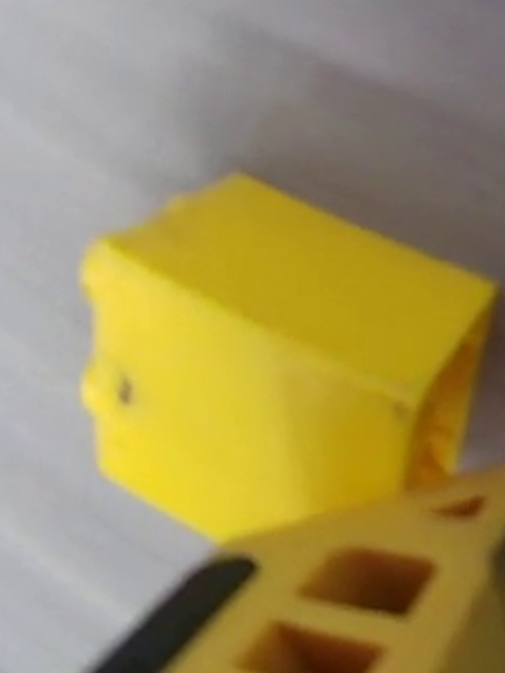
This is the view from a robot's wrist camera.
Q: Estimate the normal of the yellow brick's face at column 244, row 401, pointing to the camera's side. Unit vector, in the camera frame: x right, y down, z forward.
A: (-0.49, 0.39, -0.78)
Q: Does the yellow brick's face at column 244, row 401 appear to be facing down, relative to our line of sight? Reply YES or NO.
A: YES
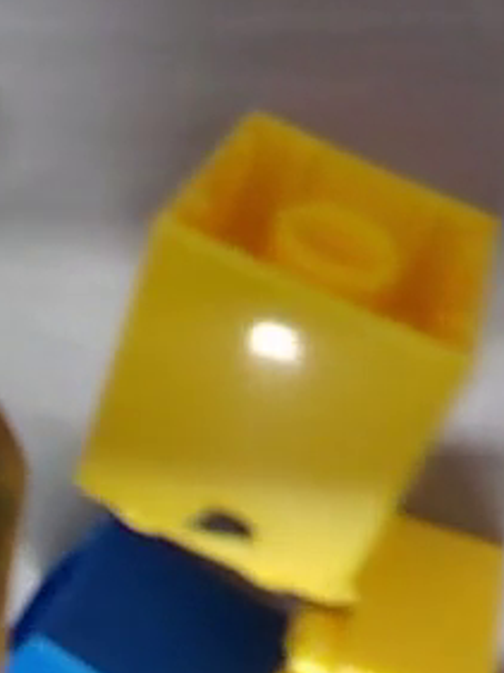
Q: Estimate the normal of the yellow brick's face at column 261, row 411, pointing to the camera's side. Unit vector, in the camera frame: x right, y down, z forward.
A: (-0.27, 0.49, -0.83)
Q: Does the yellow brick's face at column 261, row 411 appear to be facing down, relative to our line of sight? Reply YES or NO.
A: YES
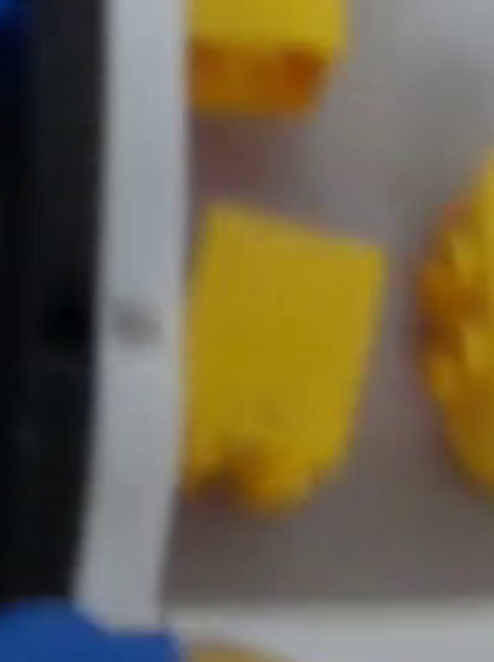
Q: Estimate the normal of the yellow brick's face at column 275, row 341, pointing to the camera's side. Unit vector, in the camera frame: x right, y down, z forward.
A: (0.23, -0.25, -0.94)
